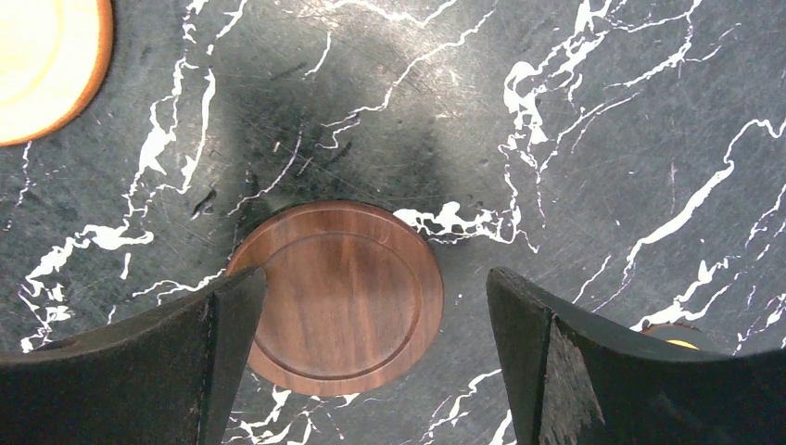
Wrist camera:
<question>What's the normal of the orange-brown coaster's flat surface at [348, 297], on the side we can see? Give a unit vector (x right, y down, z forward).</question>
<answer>[0.12, 0.32, -0.94]</answer>
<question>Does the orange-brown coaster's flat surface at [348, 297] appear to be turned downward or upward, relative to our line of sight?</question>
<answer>Down.</answer>
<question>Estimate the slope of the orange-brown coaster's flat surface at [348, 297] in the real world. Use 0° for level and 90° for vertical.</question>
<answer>3 degrees.</answer>
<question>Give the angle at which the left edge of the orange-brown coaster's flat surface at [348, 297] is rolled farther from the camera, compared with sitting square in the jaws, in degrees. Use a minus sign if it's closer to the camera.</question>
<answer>-6</answer>
